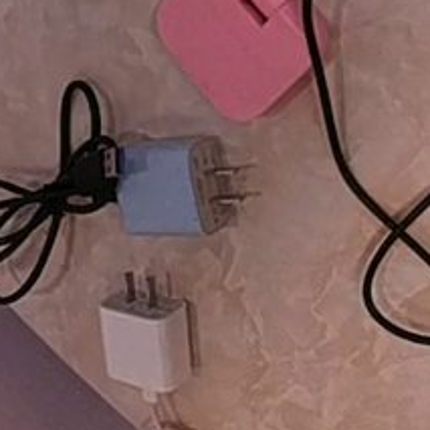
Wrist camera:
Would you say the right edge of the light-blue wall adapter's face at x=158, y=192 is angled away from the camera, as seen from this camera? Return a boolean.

False

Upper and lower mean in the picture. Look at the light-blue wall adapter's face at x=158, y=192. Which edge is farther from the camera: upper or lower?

Lower.

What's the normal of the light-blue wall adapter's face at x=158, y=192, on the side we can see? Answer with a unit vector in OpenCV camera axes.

x=-0.45, y=0.32, z=-0.83

